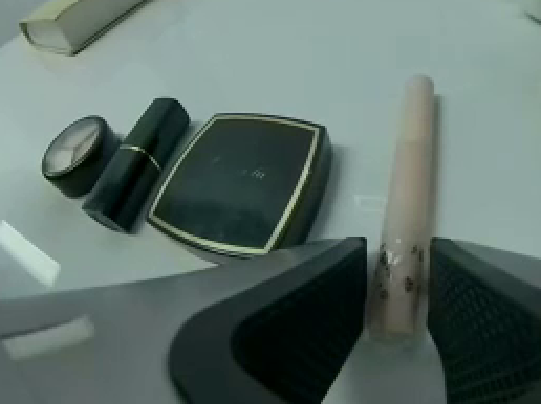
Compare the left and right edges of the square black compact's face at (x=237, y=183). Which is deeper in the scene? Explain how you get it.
Normal (right, down, forward): x=-0.35, y=-0.49, z=-0.80
Result: left
